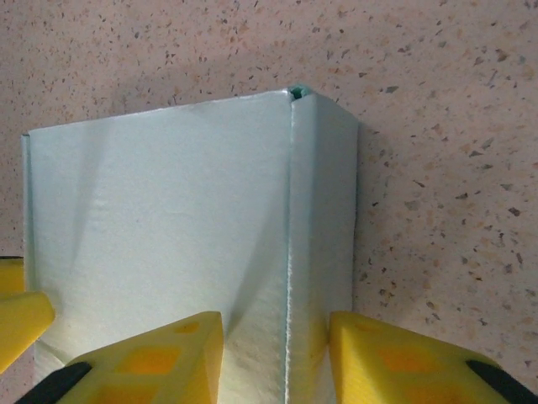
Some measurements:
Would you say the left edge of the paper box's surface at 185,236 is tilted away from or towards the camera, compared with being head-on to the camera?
away from the camera

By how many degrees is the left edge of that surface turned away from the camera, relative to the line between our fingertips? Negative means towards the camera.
30

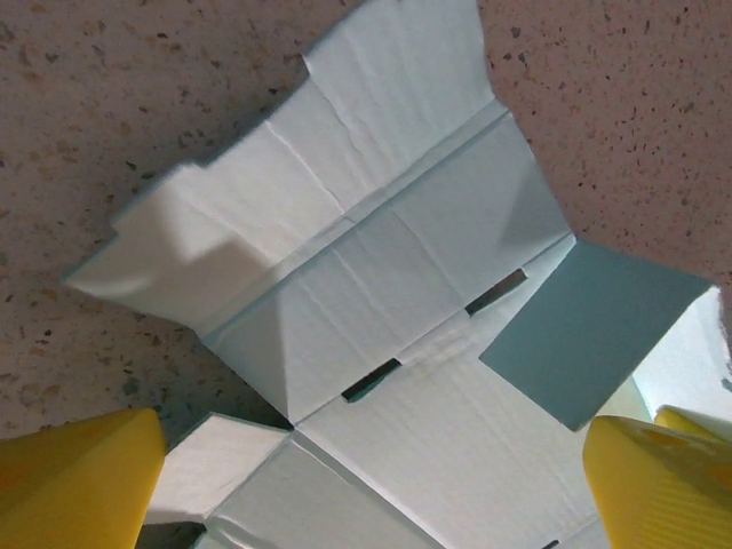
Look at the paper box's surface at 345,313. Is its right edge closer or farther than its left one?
farther

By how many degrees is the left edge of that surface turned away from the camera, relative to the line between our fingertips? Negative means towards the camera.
-16

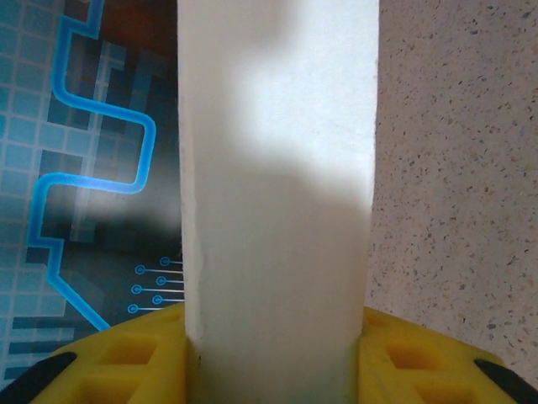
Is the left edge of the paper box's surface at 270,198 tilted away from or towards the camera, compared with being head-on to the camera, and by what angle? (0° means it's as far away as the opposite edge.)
towards the camera by 3 deg

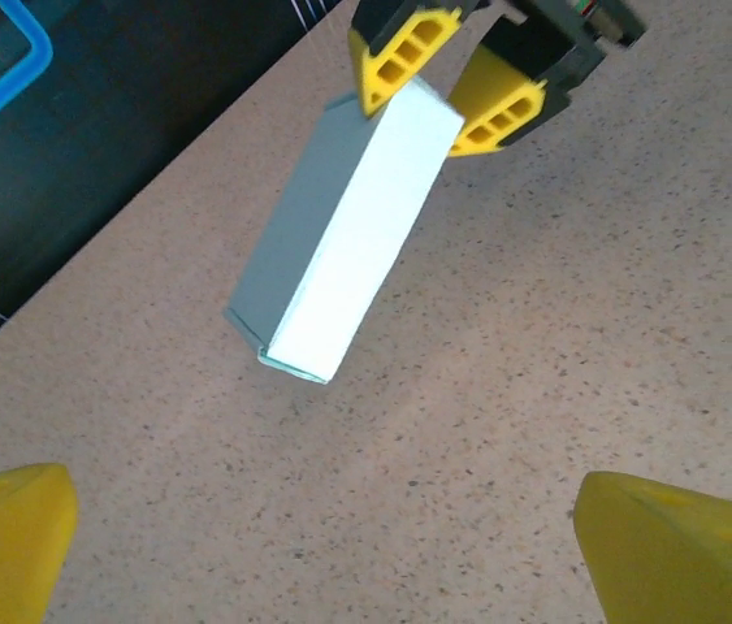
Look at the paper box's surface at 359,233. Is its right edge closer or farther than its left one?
farther

